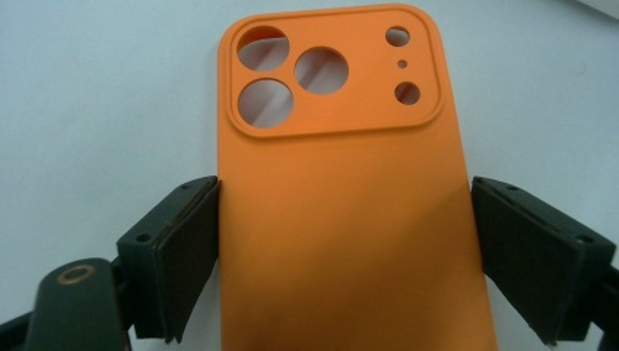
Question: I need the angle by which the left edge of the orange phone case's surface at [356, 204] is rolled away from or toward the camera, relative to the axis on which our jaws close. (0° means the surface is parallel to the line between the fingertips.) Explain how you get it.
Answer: Normal (right, down, forward): x=-0.02, y=-0.15, z=-0.99
Line between the fingertips: x=1.00, y=0.00, z=0.00
Result: 1° away from the camera.

